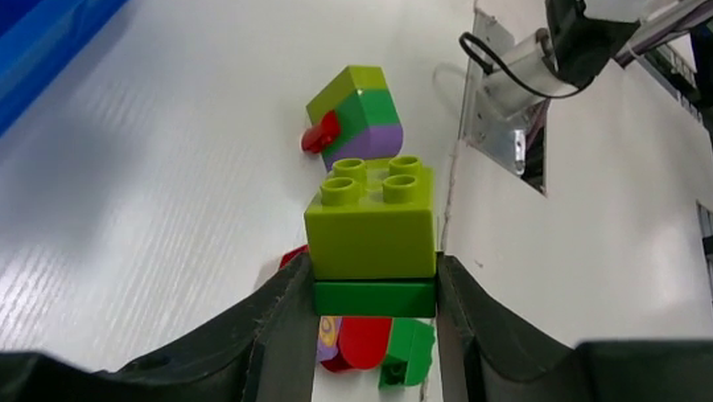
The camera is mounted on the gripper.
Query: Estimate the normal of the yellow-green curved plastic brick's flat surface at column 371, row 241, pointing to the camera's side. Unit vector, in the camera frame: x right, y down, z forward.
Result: [-0.16, 0.37, -0.92]
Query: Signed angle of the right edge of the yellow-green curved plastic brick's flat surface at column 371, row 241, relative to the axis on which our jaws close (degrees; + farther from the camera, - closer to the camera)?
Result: -5
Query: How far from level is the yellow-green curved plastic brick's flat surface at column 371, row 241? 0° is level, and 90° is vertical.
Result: 60 degrees
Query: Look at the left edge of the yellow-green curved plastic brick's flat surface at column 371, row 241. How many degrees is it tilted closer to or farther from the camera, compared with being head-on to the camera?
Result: 9 degrees farther
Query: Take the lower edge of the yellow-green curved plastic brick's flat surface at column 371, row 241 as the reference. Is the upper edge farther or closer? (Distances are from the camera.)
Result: Closer
